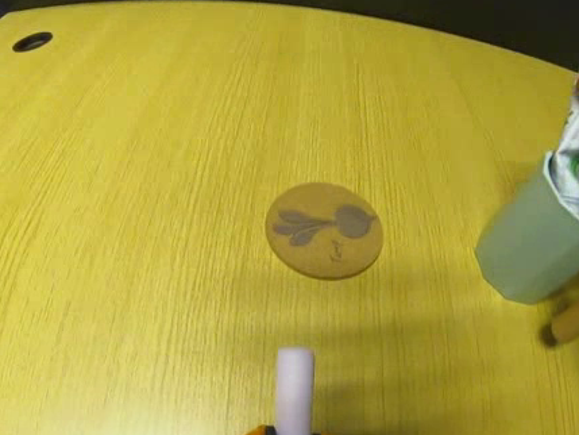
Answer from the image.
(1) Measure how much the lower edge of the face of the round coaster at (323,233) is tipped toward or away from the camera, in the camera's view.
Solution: 35° toward the camera.
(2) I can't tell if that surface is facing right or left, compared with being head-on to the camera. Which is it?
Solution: Right.
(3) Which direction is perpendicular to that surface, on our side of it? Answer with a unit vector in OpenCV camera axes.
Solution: x=0.09, y=-0.60, z=-0.80
